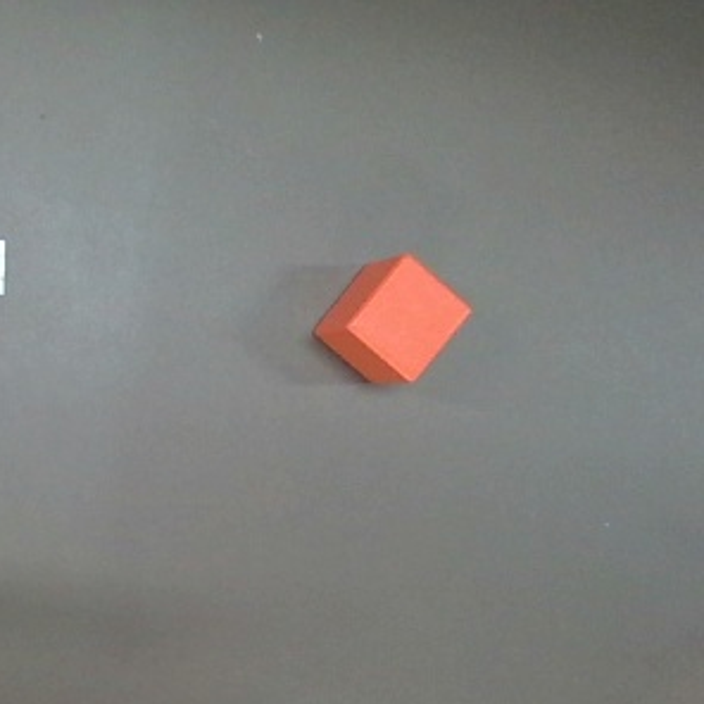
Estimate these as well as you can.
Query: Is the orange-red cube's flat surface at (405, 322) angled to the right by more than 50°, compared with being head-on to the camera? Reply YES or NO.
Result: NO
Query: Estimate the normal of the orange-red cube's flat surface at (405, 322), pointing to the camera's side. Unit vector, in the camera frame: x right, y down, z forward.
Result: [0.40, -0.01, -0.92]
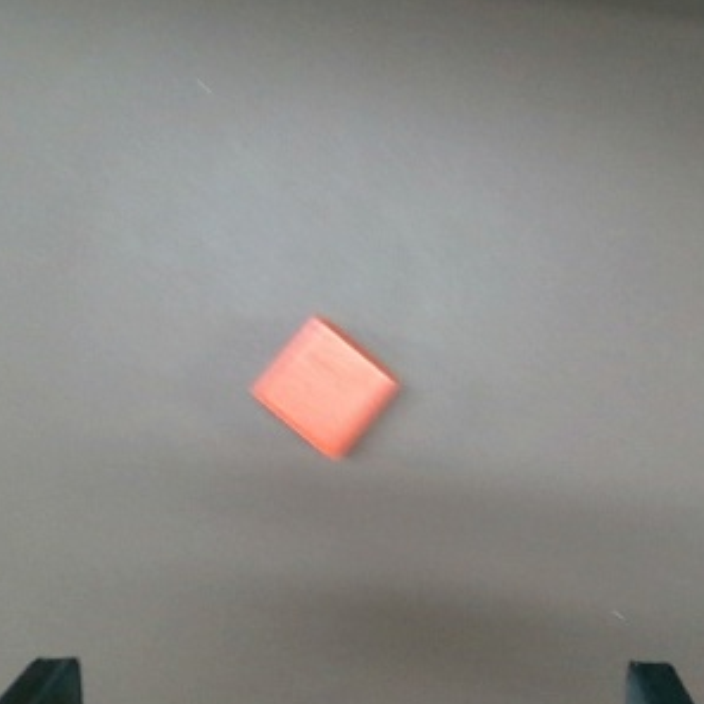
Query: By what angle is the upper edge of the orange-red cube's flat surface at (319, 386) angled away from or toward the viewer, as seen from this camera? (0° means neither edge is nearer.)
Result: 3° toward
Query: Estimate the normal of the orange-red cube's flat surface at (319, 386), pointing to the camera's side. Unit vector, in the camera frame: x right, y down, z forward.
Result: [-0.02, 0.02, -1.00]
